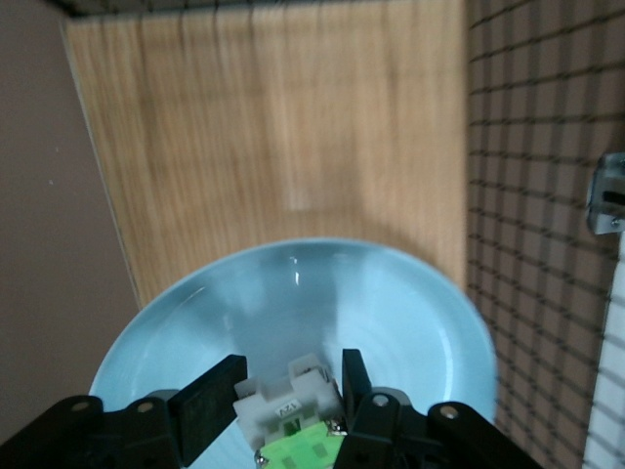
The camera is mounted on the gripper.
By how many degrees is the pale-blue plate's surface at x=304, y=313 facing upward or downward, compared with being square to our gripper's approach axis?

down by 15°

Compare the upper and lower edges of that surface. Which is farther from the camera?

lower

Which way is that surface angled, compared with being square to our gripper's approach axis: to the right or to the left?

right

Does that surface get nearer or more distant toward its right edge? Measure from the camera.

more distant

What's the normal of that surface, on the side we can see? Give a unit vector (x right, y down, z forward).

[0.15, 0.33, -0.93]

